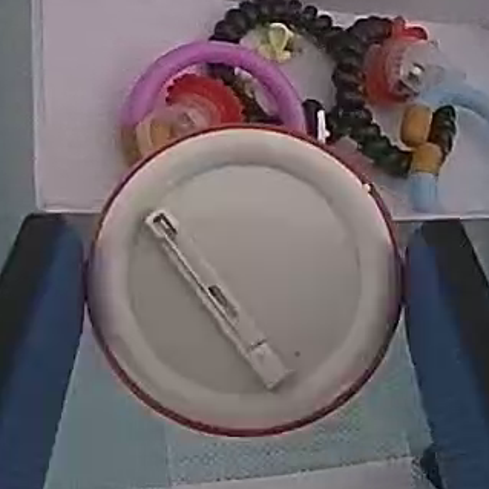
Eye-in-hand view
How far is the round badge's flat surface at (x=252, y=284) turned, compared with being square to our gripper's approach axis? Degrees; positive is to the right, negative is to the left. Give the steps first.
Normal (right, down, forward): [0.02, -0.05, -1.00]
Fingers: [-0.02, -0.49, 0.87]
Result: 0

